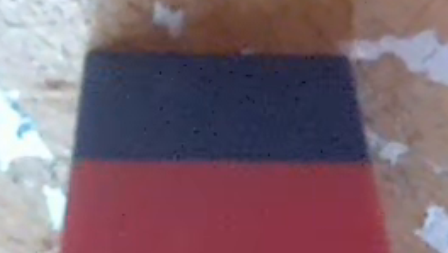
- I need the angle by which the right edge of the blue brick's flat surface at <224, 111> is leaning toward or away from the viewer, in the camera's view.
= away from the viewer by 4°
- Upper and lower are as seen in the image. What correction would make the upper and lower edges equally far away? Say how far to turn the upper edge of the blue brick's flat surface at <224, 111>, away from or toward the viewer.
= turn it toward the viewer by 57°
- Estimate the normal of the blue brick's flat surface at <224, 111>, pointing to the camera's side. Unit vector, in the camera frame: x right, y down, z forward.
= [0.04, -0.84, -0.55]
